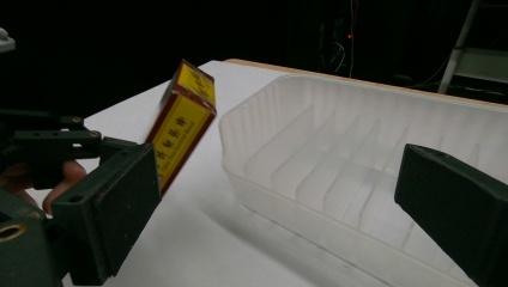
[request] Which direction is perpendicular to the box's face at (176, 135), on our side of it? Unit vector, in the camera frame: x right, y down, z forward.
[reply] (0.12, 0.51, -0.85)
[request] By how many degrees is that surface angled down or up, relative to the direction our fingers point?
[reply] Down by 13 degrees.
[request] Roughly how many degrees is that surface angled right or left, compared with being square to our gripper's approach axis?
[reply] Right by 7 degrees.
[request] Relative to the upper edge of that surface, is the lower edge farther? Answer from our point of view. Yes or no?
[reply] Yes.
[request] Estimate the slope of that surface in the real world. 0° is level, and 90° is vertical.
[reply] 85 degrees.
